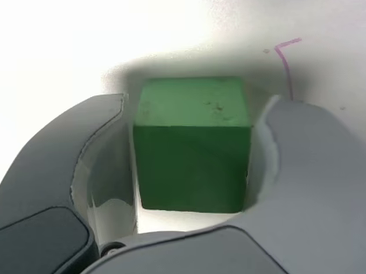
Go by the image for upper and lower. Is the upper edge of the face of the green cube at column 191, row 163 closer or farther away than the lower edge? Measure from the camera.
closer
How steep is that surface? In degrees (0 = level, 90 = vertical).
9 degrees
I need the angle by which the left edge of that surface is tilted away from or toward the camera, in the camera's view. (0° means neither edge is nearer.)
toward by 1 degree
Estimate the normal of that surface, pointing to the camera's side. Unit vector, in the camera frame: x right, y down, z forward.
(0.00, 0.43, -0.90)
